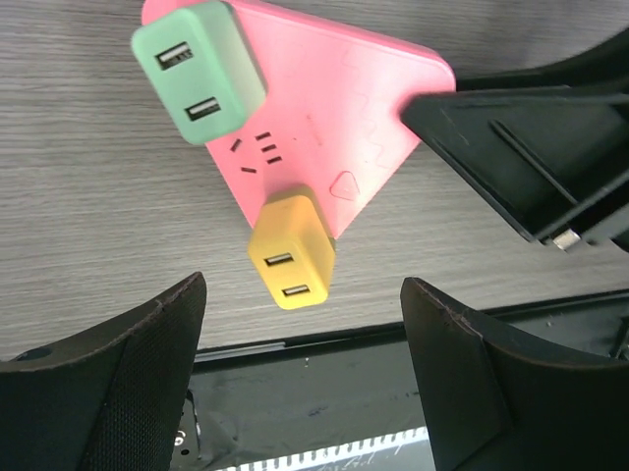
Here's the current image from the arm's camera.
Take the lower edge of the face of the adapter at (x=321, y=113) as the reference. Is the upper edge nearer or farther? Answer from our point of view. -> Nearer
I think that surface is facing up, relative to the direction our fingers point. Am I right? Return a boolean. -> True
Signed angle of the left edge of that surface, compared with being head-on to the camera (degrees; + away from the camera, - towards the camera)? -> 1
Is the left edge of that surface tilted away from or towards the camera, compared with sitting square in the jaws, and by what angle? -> 3° away from the camera
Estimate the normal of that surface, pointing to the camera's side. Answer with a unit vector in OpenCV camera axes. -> x=-0.04, y=0.53, z=-0.85
